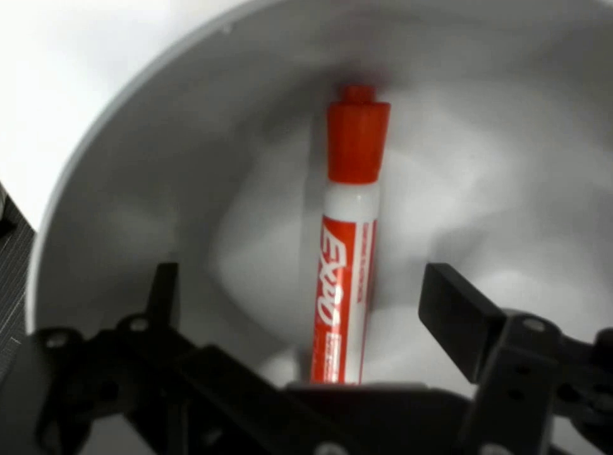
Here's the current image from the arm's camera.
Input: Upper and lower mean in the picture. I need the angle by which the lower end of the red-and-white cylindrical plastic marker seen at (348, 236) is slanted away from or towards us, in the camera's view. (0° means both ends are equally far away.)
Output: away by 19 degrees
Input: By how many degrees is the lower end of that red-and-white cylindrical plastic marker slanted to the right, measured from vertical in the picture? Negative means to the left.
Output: -6
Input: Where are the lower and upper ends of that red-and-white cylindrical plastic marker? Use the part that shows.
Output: (333, 385) and (364, 86)
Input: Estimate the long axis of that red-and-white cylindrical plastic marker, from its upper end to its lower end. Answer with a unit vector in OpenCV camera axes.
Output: (-0.07, 0.96, 0.29)
